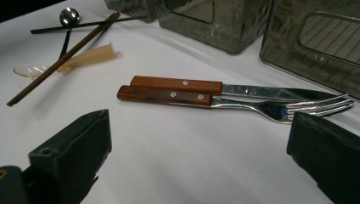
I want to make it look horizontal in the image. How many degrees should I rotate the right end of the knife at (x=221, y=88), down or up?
Turn it 5° up.

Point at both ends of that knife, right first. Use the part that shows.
(x=334, y=98) and (x=130, y=80)

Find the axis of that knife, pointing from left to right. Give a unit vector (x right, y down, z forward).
[0.97, 0.11, -0.20]

